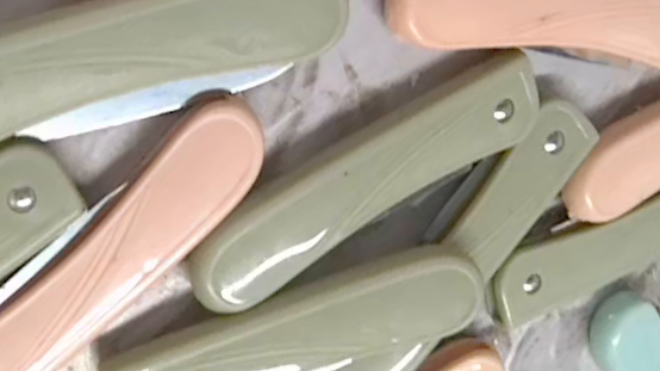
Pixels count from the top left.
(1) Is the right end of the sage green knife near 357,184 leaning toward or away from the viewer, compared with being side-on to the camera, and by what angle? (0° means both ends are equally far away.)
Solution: 20 degrees away from the viewer
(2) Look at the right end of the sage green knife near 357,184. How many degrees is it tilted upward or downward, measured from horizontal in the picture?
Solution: 32 degrees upward
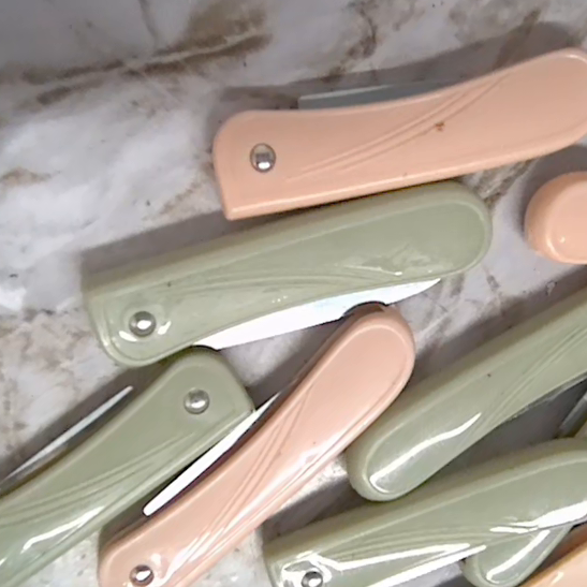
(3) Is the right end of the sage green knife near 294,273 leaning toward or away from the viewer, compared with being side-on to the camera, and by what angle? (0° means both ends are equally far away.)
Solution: 9 degrees away from the viewer
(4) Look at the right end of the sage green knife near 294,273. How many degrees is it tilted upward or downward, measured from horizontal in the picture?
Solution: 16 degrees upward
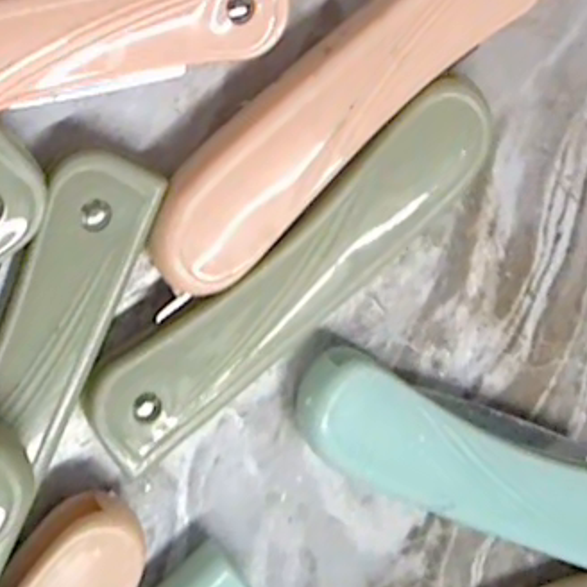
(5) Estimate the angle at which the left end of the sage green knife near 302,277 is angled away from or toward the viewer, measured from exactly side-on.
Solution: 5 degrees toward the viewer
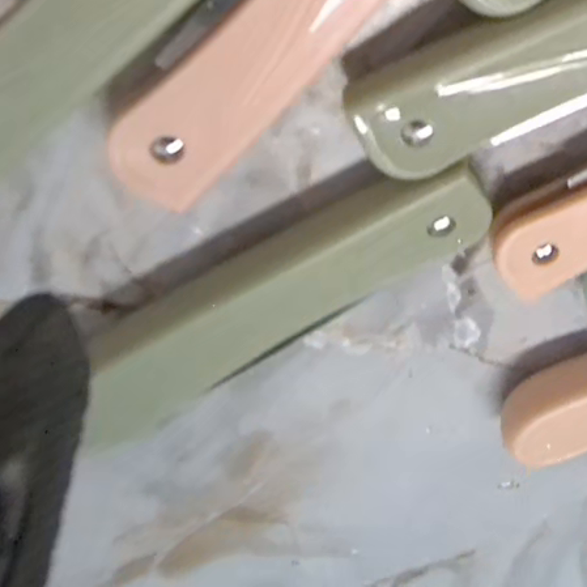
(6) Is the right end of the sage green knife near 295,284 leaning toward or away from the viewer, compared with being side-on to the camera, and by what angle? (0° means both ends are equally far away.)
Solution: 22 degrees toward the viewer
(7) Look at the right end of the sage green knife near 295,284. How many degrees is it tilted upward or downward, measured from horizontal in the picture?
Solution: 29 degrees upward
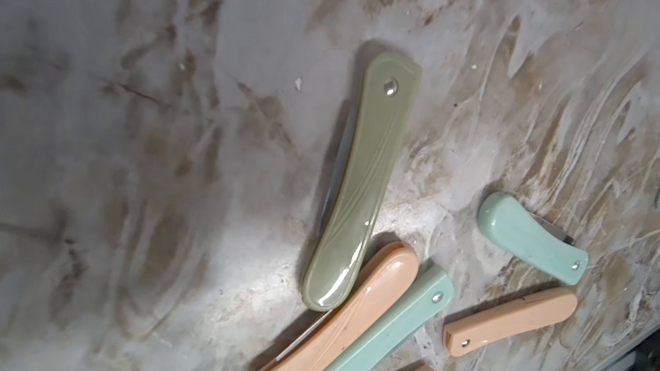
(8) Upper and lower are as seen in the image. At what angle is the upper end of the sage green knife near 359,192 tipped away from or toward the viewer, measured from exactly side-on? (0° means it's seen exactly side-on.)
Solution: 5 degrees toward the viewer
